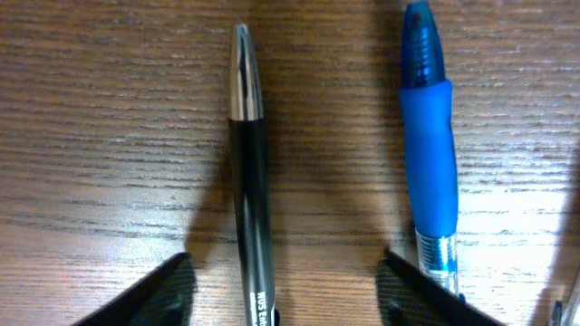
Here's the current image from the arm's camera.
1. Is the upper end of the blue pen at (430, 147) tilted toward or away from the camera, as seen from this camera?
Toward the camera.
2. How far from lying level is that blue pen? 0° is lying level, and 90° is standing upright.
5 deg.
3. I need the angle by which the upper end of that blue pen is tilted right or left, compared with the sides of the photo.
Left by 5 deg.
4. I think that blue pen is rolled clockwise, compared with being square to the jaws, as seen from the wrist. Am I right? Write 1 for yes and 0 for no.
0
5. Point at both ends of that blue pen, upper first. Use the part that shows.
(416, 1) and (441, 292)
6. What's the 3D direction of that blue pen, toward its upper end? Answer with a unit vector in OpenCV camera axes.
[-0.23, -0.92, -0.31]
